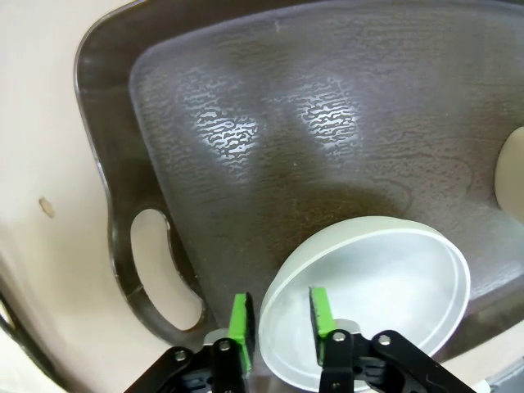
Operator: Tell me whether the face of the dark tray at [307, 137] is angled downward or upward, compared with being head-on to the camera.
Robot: down
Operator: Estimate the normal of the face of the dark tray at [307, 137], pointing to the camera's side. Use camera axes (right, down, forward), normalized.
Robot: x=0.01, y=0.33, z=-0.94
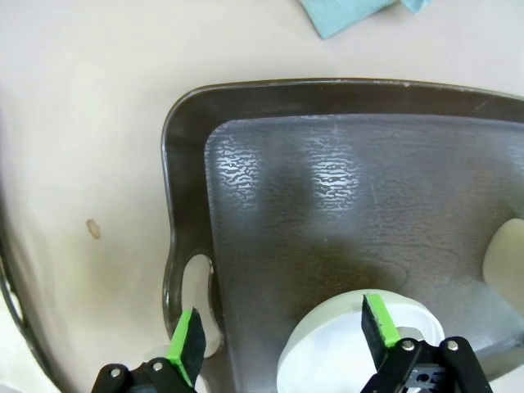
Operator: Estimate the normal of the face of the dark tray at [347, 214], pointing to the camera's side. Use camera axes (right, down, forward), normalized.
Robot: x=0.00, y=0.21, z=-0.98
